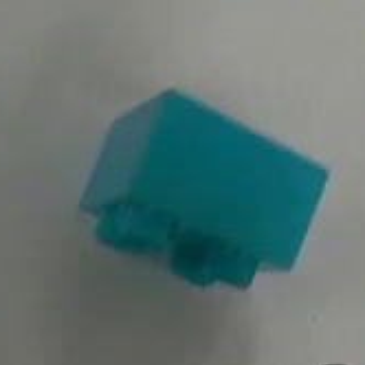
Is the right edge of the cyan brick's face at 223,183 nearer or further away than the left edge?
further away
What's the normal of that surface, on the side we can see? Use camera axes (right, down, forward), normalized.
[0.26, -0.08, -0.96]
